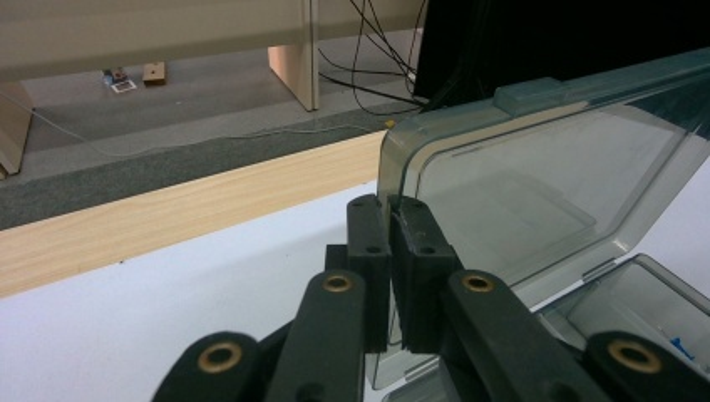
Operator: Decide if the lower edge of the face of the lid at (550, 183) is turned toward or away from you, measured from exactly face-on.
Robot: Away from me.
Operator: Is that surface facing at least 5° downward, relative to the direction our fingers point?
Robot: Yep.
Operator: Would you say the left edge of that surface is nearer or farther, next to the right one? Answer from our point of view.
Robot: Nearer.
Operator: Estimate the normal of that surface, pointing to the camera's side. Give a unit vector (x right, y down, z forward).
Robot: x=0.41, y=0.53, z=-0.75
